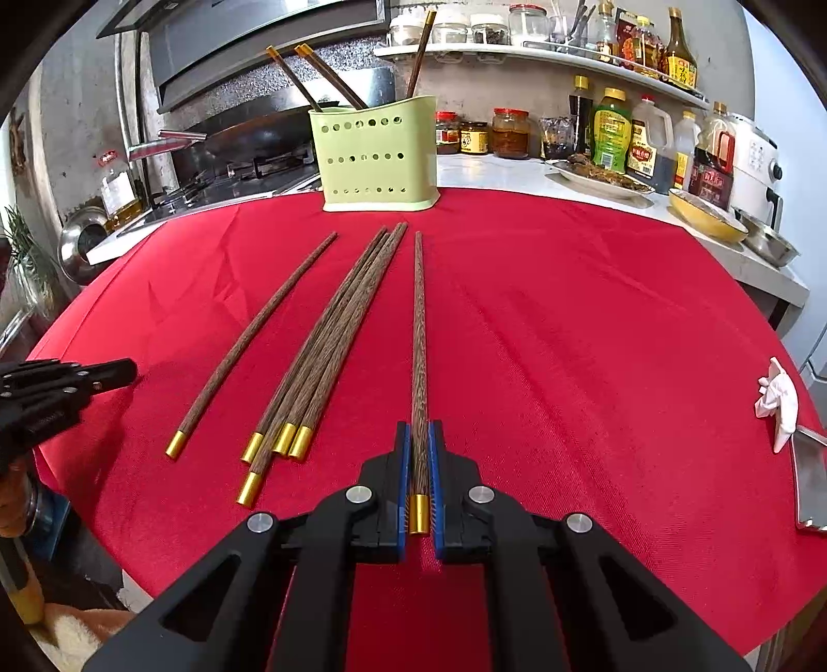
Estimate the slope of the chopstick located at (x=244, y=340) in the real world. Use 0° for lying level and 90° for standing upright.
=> 0 deg
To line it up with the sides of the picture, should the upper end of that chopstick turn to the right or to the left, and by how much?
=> Turn it to the left by 36 deg
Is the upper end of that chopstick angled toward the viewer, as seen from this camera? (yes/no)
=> No
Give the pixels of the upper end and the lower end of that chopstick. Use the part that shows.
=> (x=335, y=232) and (x=170, y=457)
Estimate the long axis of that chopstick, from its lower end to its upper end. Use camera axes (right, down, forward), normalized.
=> [0.19, -0.65, 0.73]
